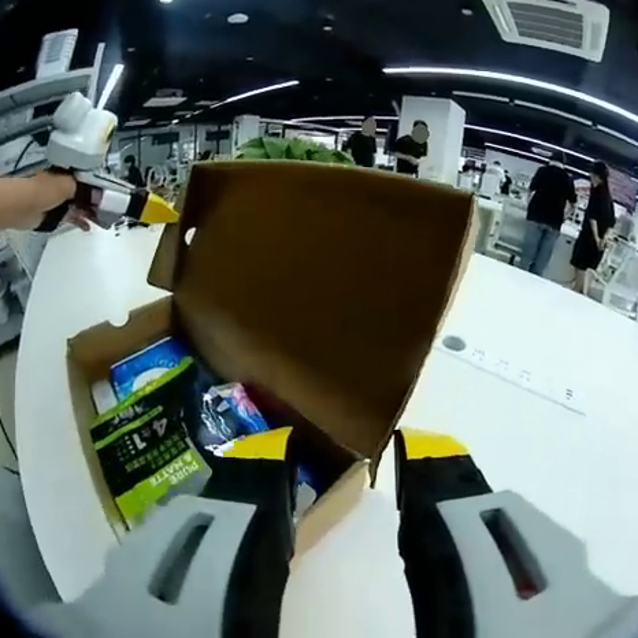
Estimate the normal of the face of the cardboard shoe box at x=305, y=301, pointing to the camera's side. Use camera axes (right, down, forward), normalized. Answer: (-0.62, 0.07, -0.78)
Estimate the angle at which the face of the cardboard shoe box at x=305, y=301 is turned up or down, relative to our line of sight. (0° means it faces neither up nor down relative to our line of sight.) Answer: down by 1°
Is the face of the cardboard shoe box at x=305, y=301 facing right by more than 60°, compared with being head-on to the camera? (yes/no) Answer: no
